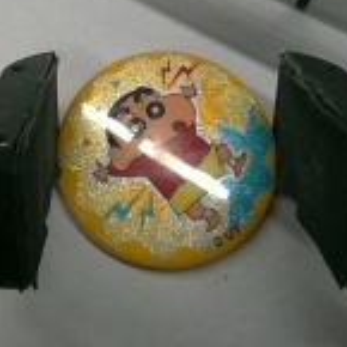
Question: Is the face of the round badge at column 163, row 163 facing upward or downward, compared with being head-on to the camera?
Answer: Upward.

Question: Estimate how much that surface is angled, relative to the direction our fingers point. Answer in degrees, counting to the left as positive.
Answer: 3

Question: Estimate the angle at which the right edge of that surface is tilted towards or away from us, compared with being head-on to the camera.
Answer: 3 degrees away from us.

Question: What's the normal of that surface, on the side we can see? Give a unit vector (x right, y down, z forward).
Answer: (0.07, -0.21, -0.98)

